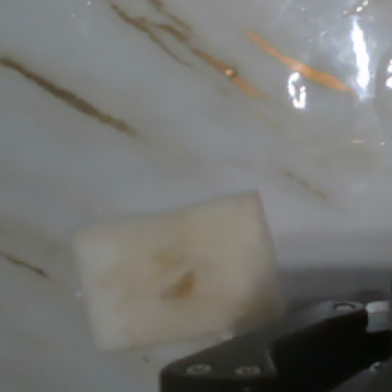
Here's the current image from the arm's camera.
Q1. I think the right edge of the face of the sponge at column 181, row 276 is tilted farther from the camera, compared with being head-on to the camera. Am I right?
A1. Nope.

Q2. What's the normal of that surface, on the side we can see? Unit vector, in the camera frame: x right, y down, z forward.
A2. x=-0.19, y=0.06, z=-0.98

